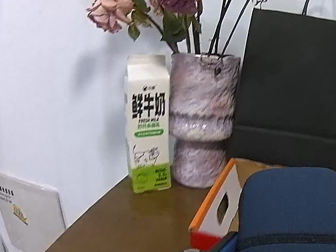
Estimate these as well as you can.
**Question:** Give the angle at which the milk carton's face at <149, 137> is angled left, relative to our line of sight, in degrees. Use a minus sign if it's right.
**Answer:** -11

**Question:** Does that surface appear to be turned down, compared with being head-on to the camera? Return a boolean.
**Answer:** True

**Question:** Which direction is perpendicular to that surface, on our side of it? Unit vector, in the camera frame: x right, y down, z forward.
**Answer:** x=0.23, y=0.23, z=-0.94

